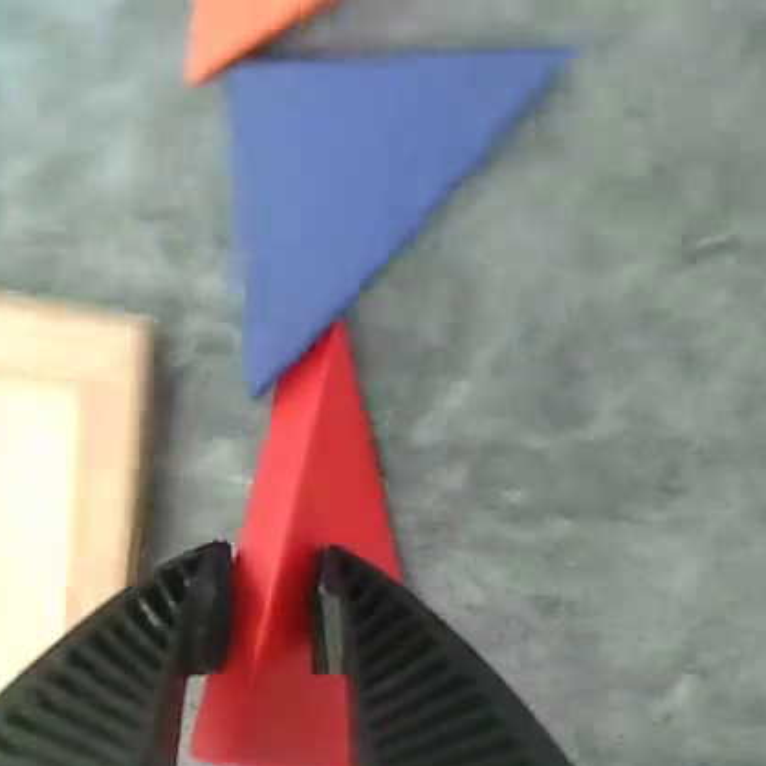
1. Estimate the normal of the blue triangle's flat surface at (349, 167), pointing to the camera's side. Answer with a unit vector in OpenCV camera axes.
(0.01, 0.18, -0.98)
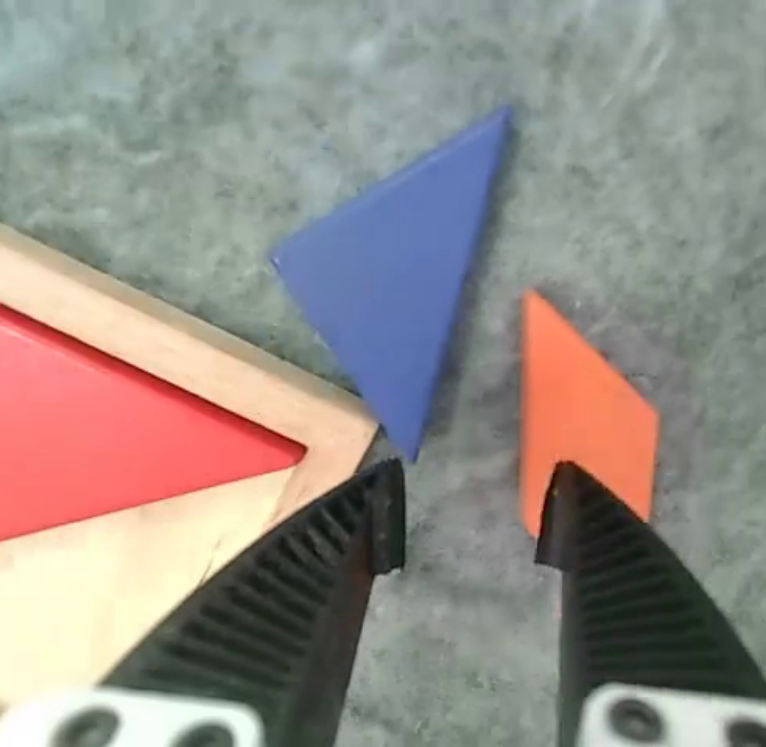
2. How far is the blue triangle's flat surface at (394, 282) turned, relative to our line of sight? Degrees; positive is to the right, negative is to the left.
-3
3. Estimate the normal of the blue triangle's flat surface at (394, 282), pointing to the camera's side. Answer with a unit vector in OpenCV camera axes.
(-0.06, 0.30, -0.95)
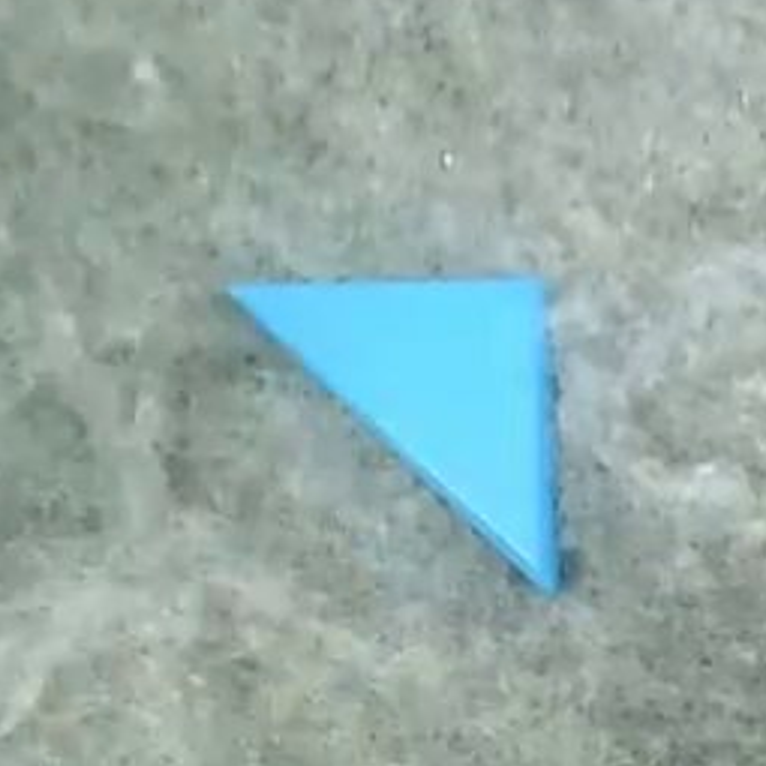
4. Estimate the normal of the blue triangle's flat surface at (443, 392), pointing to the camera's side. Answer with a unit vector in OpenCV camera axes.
(-0.20, -0.12, -0.97)
